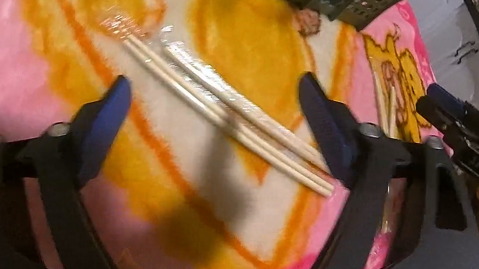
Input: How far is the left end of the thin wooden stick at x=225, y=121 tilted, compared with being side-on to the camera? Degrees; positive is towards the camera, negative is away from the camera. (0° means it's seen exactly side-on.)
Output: 21
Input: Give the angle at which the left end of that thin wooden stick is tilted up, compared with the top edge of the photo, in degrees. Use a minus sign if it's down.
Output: 37
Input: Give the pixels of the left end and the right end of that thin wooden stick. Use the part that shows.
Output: x=125, y=37 and x=331, y=193
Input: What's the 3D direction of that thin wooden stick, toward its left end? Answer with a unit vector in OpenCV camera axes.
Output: (-0.74, -0.57, -0.34)
